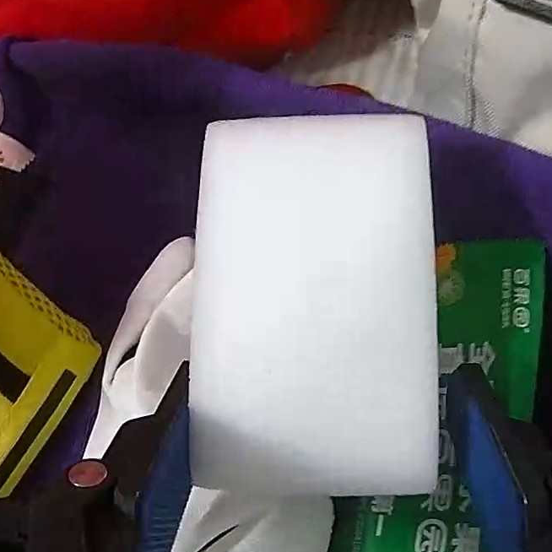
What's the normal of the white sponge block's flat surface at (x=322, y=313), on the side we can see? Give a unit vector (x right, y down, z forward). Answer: (-0.13, -0.17, -0.98)
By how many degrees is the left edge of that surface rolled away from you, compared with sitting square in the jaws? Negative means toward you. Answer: 2
